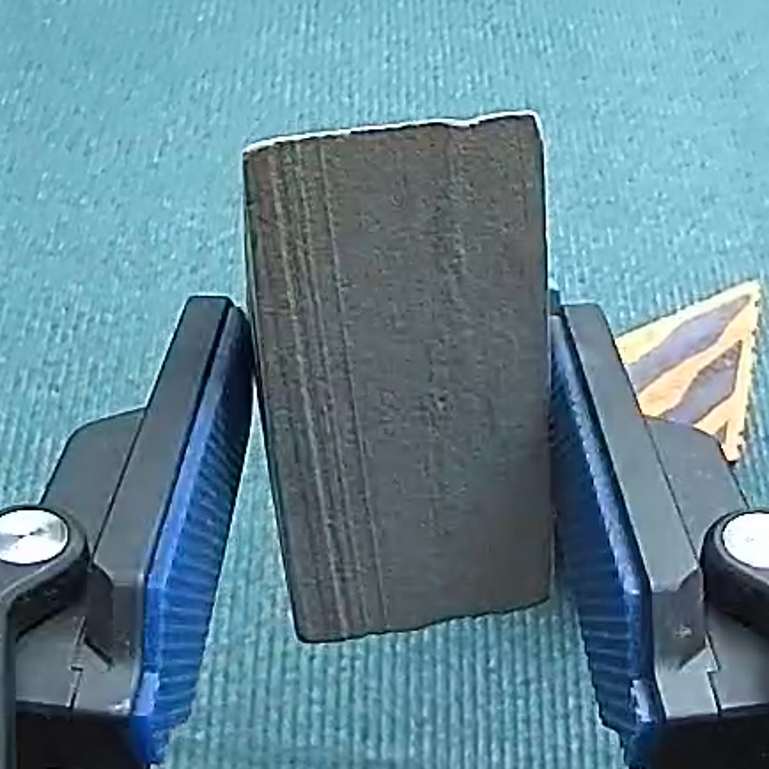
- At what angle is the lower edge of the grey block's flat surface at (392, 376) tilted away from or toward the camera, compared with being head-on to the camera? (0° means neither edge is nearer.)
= Away from the camera by 22°.
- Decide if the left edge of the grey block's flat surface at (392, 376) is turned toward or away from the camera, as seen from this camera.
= Toward the camera.
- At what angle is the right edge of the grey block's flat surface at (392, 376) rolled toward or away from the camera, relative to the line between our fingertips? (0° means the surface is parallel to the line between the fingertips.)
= Away from the camera by 7°.
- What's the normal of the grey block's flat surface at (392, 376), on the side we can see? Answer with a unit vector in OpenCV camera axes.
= x=0.13, y=0.39, z=-0.91
